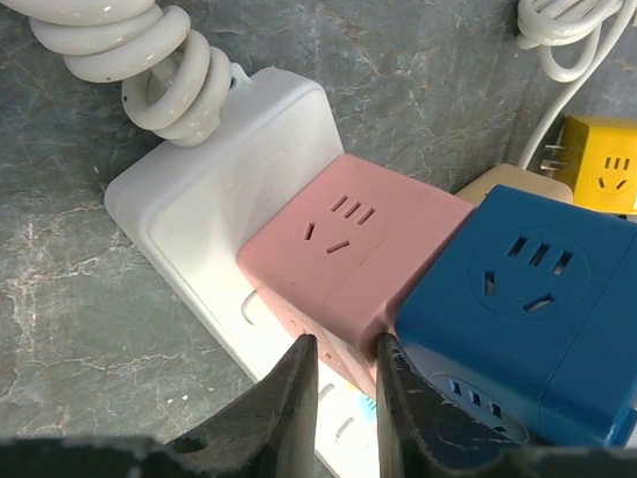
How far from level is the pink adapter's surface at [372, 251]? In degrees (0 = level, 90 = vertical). 89 deg
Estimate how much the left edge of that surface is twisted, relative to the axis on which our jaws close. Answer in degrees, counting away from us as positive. 17
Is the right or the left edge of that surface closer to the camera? the right edge
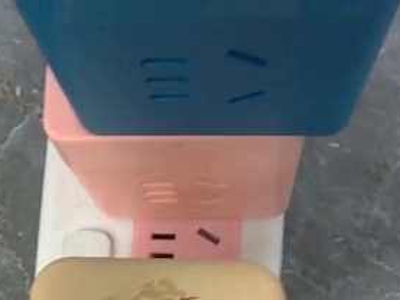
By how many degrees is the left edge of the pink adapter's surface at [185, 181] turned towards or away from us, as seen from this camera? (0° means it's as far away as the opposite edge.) away from us by 4 deg
